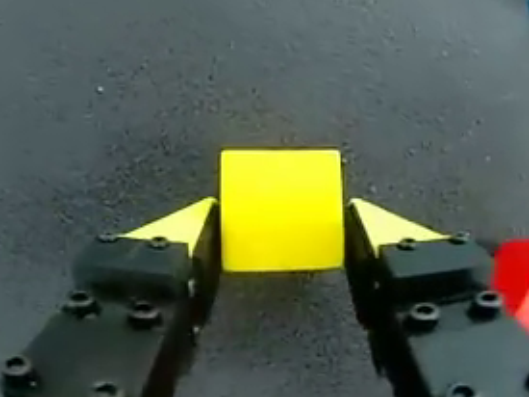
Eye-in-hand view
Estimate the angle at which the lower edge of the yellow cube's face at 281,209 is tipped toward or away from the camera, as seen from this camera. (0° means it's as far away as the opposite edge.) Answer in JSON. {"direction": "toward", "degrees": 1}
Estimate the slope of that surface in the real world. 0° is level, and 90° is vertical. 2 degrees
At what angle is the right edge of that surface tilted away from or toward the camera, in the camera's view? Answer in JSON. {"direction": "away", "degrees": 5}
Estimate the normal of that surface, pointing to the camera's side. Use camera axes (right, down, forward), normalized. (0.04, -0.05, -1.00)
